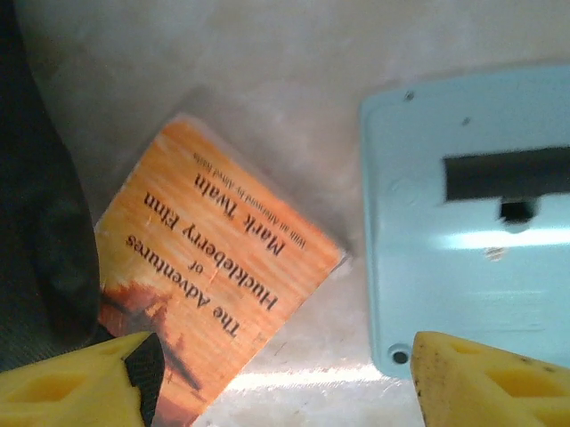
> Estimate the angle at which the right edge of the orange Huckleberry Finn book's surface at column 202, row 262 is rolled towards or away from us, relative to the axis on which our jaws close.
7 degrees towards us.
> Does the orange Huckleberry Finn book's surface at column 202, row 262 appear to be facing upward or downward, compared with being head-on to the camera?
Downward.
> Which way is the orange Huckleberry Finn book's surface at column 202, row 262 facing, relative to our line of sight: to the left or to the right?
To the left.
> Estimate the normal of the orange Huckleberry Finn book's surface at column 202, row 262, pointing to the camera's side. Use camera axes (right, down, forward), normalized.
[-0.13, 0.17, -0.98]
